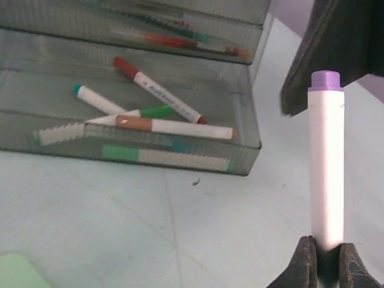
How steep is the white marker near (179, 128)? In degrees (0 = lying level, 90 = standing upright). 9°
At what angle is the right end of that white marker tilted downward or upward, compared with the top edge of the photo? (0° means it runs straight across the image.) 6° downward
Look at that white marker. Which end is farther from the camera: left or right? the right end
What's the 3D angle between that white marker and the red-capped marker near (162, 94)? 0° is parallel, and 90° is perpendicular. 52°
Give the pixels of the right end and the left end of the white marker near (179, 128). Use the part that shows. (236, 134) and (116, 121)
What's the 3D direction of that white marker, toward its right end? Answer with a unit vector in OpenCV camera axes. x=0.94, y=0.05, z=0.33
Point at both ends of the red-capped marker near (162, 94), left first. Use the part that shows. (114, 59) and (205, 125)
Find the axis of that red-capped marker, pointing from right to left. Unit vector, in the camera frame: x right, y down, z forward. x=-0.75, y=-0.57, z=0.35
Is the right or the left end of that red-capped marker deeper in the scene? the left end
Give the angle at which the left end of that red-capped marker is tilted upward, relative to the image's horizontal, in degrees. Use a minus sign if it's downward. 36
